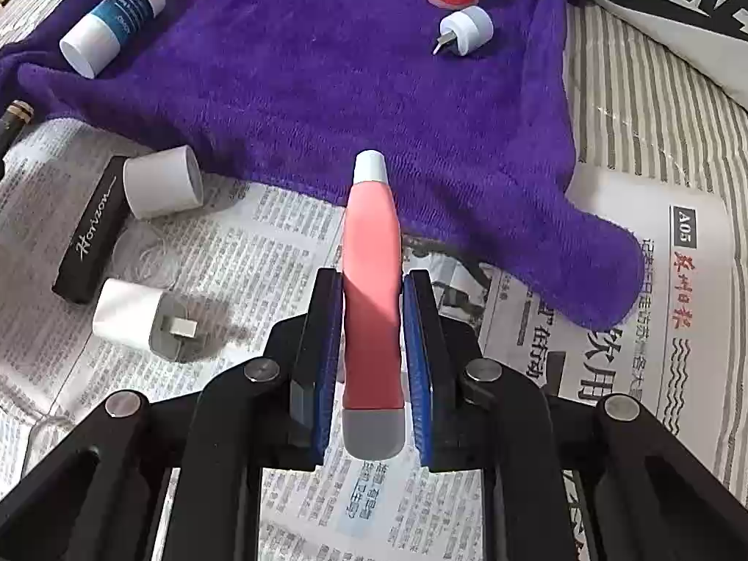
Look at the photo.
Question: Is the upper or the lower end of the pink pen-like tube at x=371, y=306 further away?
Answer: Upper

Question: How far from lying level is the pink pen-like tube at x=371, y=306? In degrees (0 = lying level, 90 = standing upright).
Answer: 1°

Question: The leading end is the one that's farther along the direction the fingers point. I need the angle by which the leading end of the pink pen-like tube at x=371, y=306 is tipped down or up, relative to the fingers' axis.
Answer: Up by 43°

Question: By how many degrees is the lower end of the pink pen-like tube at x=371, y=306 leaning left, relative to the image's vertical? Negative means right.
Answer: 0

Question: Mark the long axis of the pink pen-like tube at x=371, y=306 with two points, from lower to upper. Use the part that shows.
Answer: x=371, y=460 and x=372, y=151

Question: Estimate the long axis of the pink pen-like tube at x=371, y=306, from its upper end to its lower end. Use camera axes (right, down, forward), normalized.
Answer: [0.00, 0.95, -0.31]

